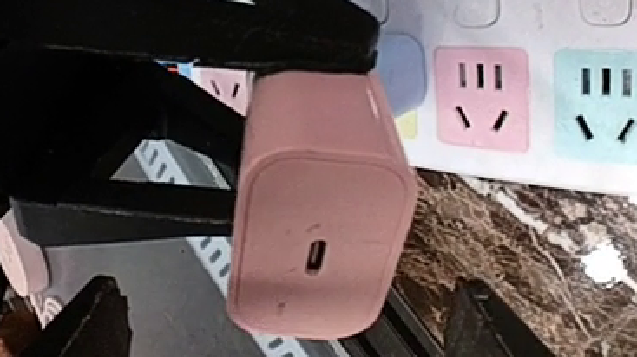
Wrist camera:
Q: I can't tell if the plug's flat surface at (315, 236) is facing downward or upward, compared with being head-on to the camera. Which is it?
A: down
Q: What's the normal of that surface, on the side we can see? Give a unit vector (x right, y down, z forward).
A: x=0.02, y=0.57, z=-0.82
